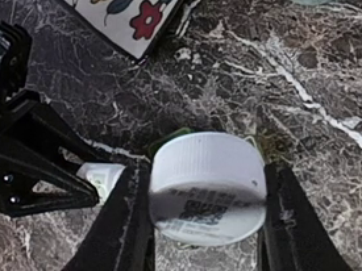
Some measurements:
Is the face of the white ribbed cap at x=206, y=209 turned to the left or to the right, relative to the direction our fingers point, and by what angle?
1° right
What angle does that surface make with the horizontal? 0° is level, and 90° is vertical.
58°
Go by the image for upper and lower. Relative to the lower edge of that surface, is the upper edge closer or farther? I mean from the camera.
Closer
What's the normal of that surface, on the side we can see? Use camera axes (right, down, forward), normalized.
(-0.04, 0.68, -0.73)
